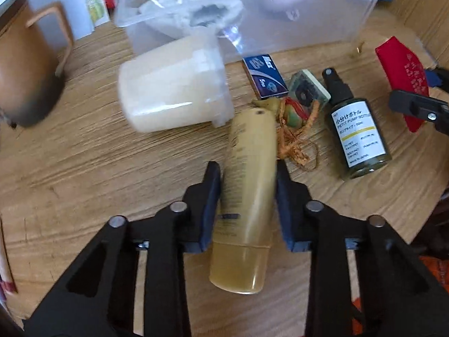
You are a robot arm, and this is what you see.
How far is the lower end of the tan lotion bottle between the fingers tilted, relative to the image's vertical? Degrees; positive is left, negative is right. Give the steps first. Ends: lower [234, 292]; upper [258, 108]
Result: 7
